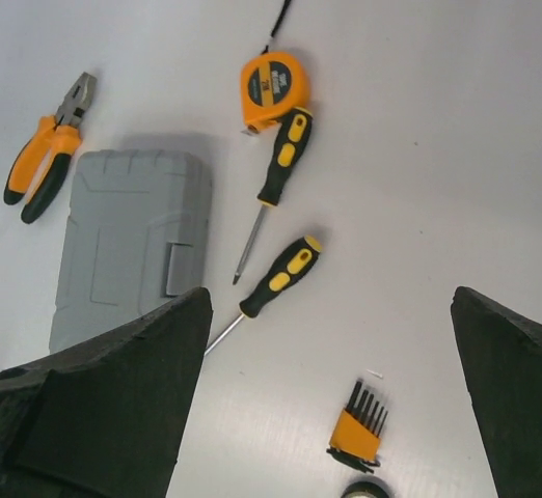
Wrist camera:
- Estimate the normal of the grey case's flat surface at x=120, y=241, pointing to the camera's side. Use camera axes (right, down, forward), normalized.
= (-0.41, -0.11, -0.91)
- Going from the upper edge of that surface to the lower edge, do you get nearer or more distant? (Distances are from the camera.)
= nearer
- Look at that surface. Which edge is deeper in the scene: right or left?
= the left edge
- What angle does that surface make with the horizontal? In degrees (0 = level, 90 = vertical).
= 0°
